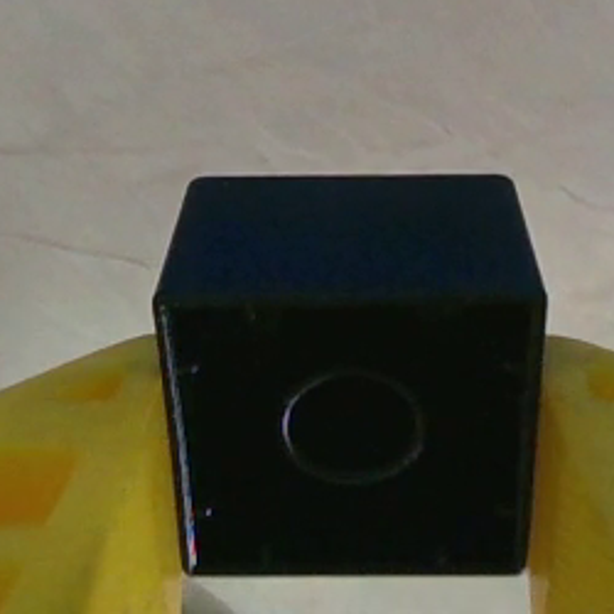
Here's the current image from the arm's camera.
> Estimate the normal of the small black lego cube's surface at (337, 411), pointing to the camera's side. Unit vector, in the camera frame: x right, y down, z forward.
(-0.06, 0.59, -0.81)
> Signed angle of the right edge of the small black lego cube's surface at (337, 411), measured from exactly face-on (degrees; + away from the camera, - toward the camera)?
-2
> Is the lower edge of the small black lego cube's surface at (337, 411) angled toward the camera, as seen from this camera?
No
